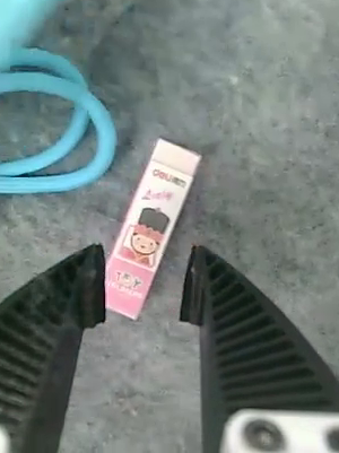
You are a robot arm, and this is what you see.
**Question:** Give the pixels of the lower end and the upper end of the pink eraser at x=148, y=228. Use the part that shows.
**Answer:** x=114, y=311 and x=181, y=147

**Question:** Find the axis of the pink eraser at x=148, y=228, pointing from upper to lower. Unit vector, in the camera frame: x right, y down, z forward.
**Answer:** (-0.38, 0.93, 0.01)

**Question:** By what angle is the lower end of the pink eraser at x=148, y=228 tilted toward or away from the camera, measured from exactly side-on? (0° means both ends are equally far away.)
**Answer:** Away by 2°.

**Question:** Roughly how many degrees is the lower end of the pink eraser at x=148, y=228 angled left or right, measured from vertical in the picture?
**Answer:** Left by 22°.

